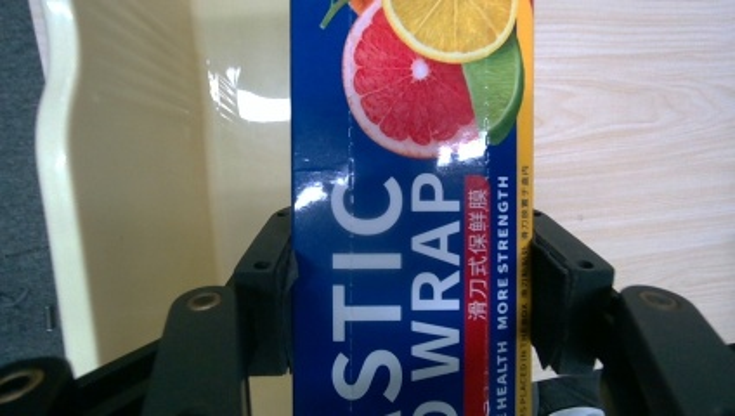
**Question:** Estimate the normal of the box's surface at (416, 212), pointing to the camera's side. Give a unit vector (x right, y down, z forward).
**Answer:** (0.03, 0.01, -1.00)

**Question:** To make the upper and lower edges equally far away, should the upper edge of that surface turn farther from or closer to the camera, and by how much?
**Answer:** Turn it farther from the camera by 1 degree

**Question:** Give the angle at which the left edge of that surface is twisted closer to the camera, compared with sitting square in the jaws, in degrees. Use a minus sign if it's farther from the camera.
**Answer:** 2

